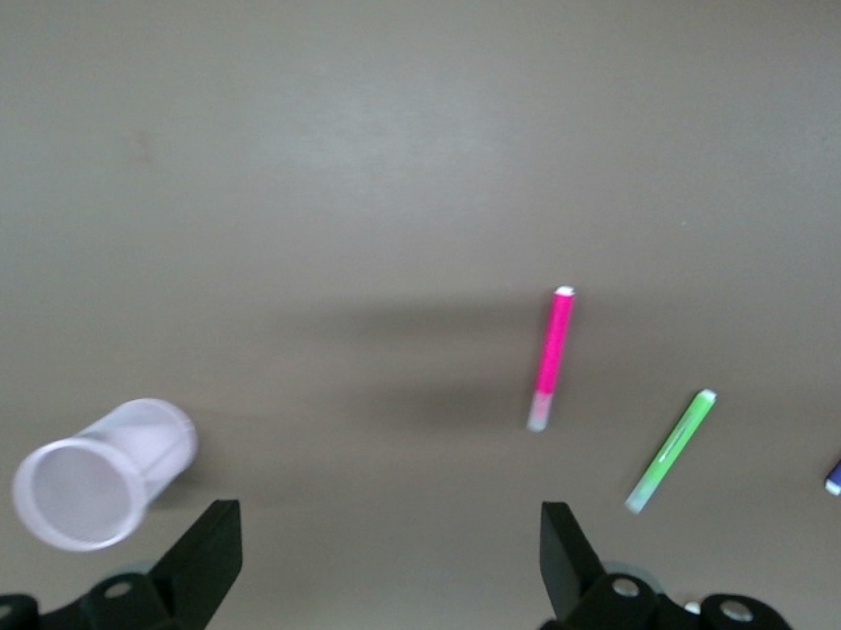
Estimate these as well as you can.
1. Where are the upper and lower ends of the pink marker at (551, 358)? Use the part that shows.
(567, 286) and (535, 431)
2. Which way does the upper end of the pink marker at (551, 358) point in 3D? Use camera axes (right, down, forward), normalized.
[0.15, -0.96, -0.22]
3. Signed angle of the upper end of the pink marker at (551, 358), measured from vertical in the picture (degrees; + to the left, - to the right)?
-12
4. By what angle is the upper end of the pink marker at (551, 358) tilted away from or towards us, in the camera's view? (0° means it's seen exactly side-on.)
towards by 15 deg
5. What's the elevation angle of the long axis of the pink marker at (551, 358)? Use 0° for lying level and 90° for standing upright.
2 deg
